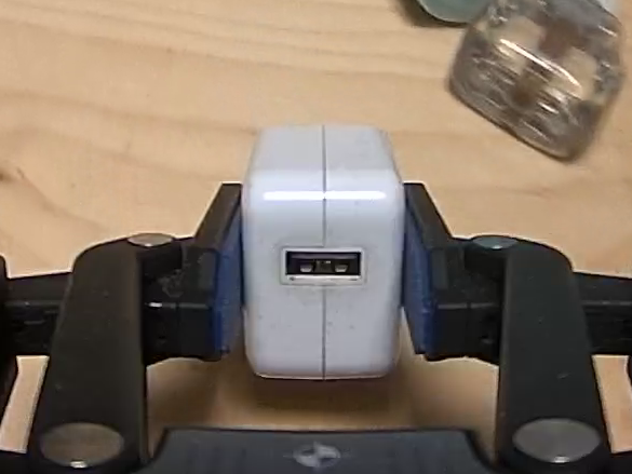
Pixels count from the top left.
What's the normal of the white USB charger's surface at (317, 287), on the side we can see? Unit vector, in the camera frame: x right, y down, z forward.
[-0.02, 0.43, -0.90]

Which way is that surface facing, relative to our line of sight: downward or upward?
down

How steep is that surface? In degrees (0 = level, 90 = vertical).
55 deg

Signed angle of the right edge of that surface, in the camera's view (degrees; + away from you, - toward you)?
-1

